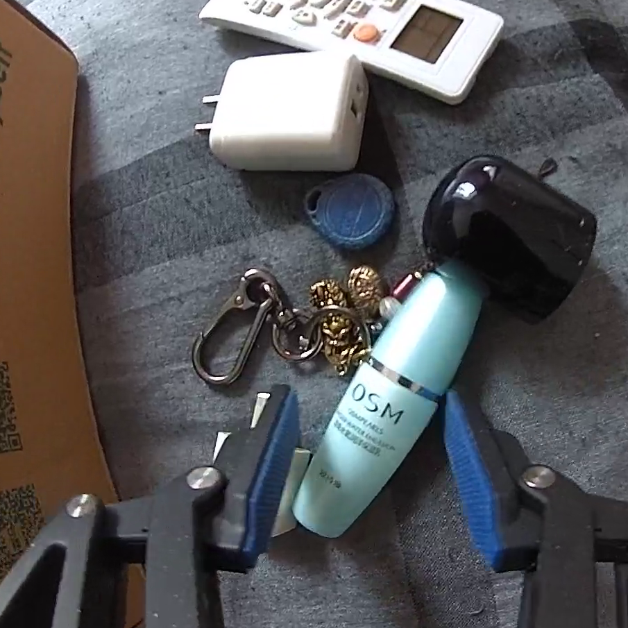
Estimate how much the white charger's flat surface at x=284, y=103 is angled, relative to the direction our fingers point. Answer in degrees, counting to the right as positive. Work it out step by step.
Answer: Normal (right, down, forward): [-0.32, -0.03, -0.95]
Fingers: [0.13, -0.32, 0.94]
Result: -12
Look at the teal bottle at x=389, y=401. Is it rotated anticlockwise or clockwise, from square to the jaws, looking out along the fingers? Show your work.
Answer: Ends: upper x=462, y=266; lower x=311, y=532
Axis, lower to upper (right, down, forward): [0.49, -0.87, -0.01]
Fingers: [0.13, -0.32, 0.94]
Result: clockwise
